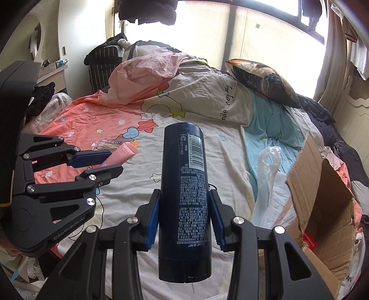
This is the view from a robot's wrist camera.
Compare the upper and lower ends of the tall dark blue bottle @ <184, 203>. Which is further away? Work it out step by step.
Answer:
Ends: upper <185, 122>; lower <184, 282>
Axis, lower to upper (right, down, forward): (0.01, -0.86, 0.52)
Result: The upper end
